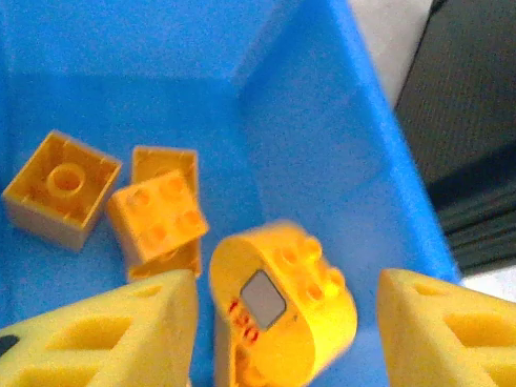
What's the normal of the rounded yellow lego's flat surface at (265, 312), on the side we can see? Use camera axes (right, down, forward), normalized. (-0.69, 0.21, -0.69)
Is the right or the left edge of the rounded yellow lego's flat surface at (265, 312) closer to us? the right edge
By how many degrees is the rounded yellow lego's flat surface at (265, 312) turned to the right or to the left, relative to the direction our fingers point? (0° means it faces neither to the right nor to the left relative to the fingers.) 42° to the left
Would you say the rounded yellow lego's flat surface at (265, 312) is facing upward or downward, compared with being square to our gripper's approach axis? upward
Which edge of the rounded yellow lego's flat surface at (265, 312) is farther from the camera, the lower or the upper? the lower edge
